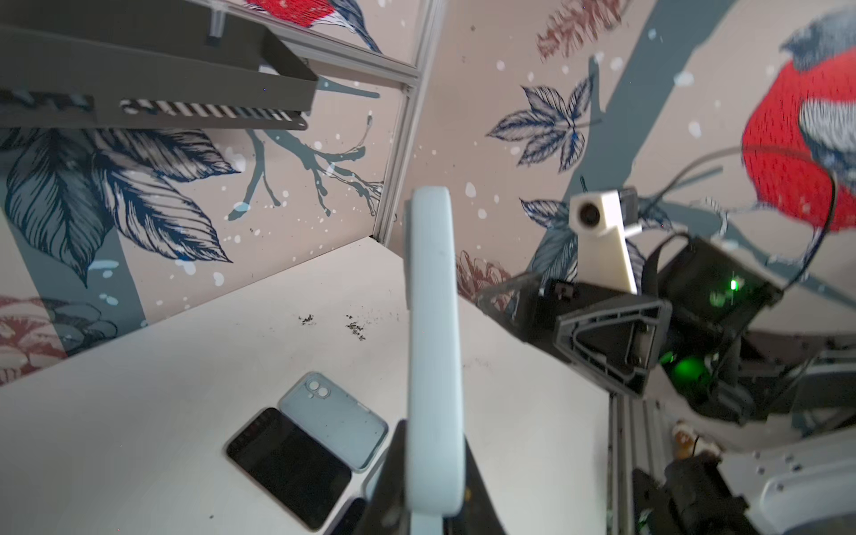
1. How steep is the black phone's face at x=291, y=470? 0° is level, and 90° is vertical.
1 degree.
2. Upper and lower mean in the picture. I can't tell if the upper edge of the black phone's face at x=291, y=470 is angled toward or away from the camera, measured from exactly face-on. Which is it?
Away from the camera.
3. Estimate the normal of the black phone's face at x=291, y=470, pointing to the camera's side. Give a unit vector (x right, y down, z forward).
(0.31, -0.80, -0.52)
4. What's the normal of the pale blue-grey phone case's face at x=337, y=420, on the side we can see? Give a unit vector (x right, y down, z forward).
(0.31, -0.81, -0.50)
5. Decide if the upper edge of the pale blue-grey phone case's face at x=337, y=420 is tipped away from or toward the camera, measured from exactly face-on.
Away from the camera.
